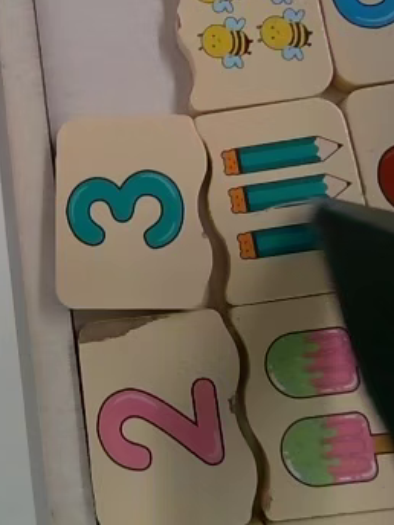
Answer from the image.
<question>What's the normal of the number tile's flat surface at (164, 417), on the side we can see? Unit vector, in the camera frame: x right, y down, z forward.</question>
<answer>x=0.07, y=-0.02, z=-1.00</answer>
